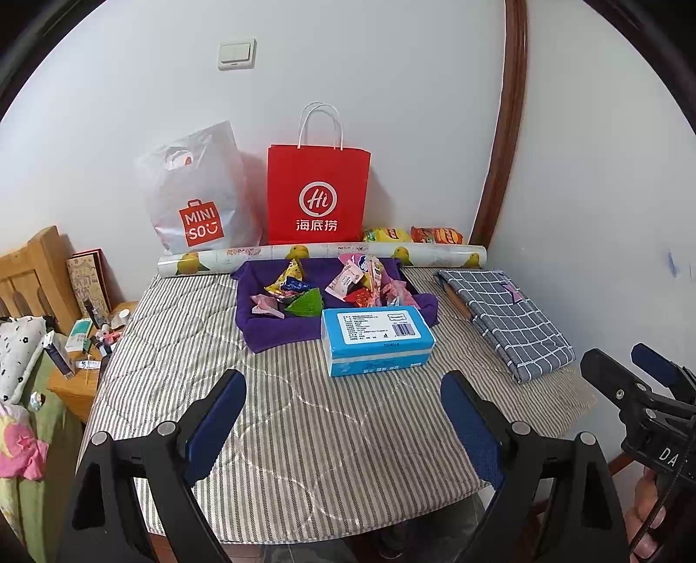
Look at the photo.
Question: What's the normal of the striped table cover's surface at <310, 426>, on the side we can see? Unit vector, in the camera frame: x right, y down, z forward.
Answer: (0.11, -0.85, -0.52)

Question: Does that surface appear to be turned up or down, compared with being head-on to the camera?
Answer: Up

